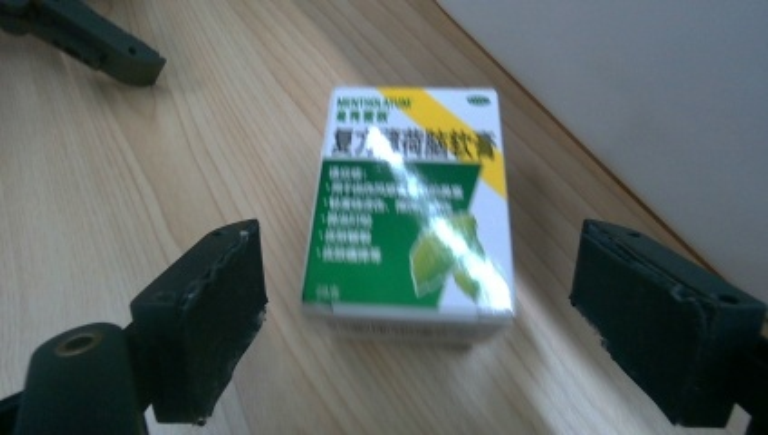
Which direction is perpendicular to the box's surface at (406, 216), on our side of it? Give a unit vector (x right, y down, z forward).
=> x=-0.04, y=-0.43, z=-0.90
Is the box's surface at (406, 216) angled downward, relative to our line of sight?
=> no
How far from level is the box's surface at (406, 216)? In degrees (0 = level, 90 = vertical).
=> 0°
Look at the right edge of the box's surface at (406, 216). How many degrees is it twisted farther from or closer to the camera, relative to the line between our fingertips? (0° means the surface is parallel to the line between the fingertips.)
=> closer by 3°
